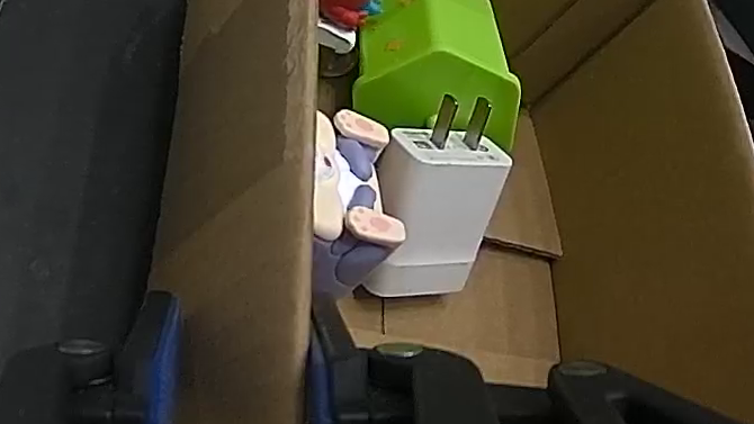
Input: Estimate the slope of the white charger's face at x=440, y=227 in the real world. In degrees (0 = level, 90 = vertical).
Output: 51°
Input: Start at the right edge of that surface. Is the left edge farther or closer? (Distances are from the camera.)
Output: closer
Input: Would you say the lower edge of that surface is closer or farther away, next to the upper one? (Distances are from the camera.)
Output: farther away
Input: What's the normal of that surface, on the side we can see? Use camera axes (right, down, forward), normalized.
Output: x=0.48, y=0.46, z=-0.75
